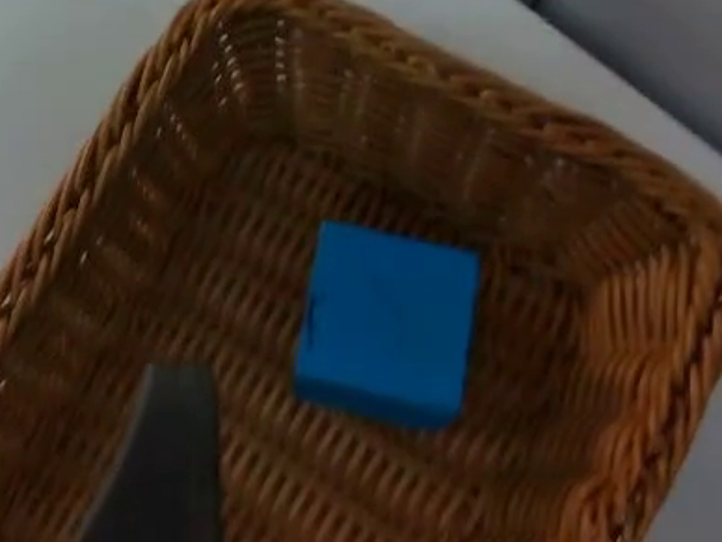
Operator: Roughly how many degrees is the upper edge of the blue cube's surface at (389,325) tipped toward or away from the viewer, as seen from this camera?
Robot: 12 degrees away
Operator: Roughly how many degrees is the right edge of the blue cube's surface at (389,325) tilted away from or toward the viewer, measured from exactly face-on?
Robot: 6 degrees away
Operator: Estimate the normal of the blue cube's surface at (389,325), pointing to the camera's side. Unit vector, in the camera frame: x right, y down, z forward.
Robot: [0.09, -0.25, -0.96]
